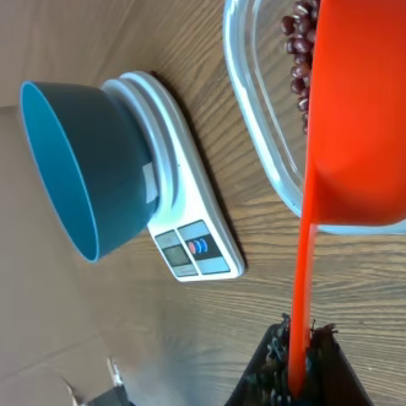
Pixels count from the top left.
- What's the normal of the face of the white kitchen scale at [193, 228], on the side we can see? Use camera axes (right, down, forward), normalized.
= x=-0.80, y=0.40, z=-0.45
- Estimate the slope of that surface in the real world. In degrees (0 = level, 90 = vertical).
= 6 degrees
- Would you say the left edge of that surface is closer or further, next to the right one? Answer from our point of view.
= further
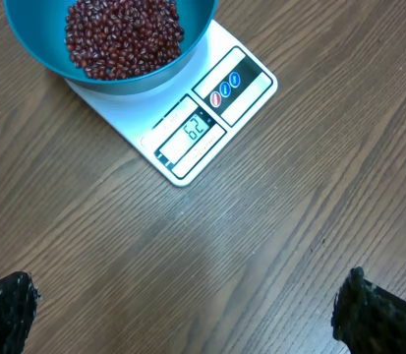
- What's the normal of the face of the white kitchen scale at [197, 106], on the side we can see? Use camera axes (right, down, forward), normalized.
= x=0.12, y=-0.08, z=-0.99
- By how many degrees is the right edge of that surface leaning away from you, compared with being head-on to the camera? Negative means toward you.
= 6
